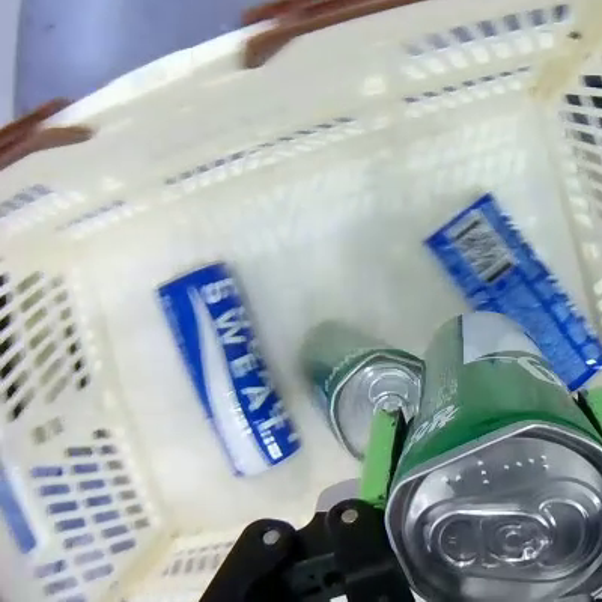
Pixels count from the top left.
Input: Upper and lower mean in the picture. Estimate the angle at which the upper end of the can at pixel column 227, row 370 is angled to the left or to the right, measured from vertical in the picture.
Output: 23 degrees left
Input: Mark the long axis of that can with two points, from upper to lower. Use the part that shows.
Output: column 189, row 271 and column 271, row 467
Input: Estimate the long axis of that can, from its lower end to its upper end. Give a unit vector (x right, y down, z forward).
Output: (-0.36, -0.93, 0.01)
